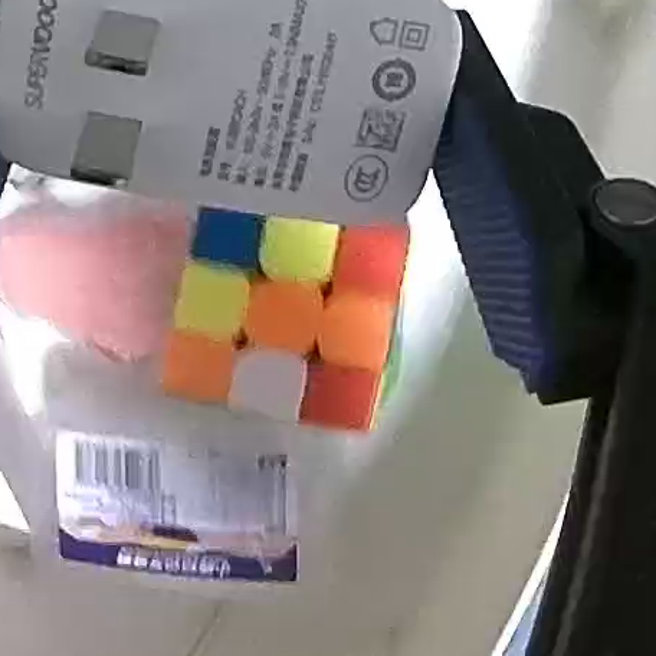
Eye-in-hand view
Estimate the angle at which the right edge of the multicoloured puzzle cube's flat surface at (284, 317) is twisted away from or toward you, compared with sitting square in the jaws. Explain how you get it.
Normal (right, down, forward): x=-0.13, y=0.14, z=-0.98
Line between the fingertips: x=0.99, y=-0.03, z=0.12
Result: toward by 14 deg
